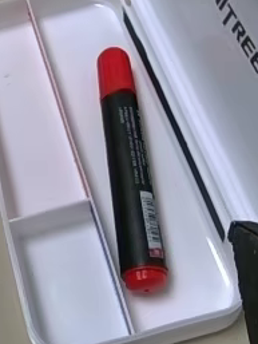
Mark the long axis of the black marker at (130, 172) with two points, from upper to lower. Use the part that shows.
(113, 47) and (145, 293)
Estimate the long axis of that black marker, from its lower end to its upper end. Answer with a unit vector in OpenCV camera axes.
x=-0.11, y=-0.85, z=0.52
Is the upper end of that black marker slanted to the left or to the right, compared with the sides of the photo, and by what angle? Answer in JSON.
{"direction": "left", "degrees": 7}
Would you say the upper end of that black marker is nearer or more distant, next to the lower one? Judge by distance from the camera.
more distant
